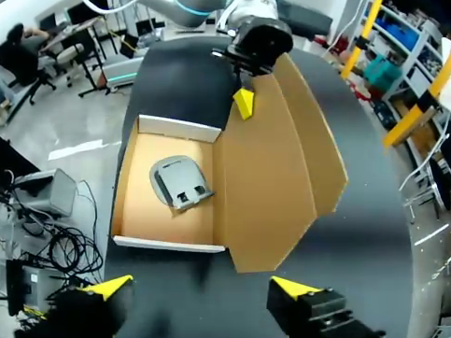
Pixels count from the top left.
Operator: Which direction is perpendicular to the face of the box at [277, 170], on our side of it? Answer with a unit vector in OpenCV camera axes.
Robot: x=-0.91, y=-0.22, z=-0.35
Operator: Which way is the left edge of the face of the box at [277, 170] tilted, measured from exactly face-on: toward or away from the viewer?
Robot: away
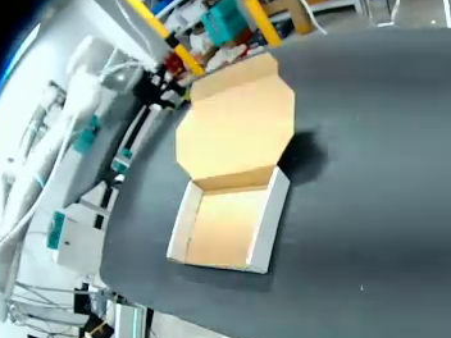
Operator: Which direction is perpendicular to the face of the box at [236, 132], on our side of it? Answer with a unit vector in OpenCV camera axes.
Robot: x=-0.69, y=0.04, z=-0.73
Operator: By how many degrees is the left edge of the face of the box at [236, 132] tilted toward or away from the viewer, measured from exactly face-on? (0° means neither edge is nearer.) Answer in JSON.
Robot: {"direction": "away", "degrees": 42}
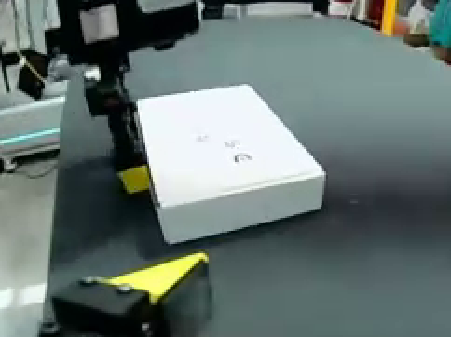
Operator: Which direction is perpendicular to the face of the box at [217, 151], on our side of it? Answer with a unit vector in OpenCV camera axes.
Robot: x=-0.05, y=-0.81, z=-0.58
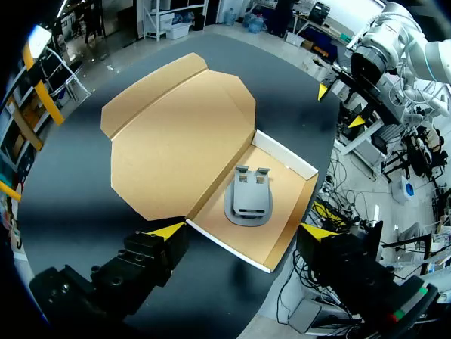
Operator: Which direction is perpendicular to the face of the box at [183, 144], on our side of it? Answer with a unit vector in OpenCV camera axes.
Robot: x=0.55, y=-0.04, z=-0.83
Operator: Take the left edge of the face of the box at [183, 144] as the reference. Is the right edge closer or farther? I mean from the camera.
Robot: farther
